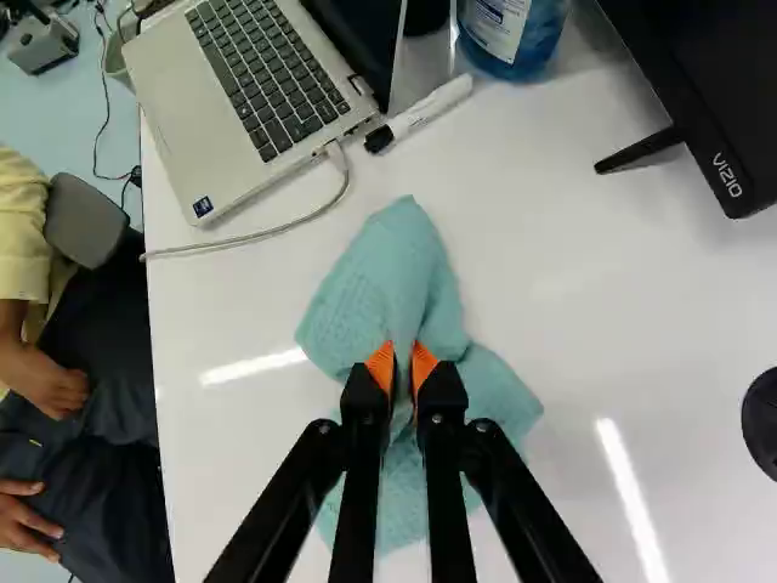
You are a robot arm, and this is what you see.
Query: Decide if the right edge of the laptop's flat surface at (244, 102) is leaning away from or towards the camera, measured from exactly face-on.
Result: towards the camera
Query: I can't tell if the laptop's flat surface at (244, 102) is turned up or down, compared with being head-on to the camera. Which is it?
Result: up
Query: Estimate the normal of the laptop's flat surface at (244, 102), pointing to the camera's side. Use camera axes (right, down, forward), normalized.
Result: [-0.16, -0.24, -0.96]
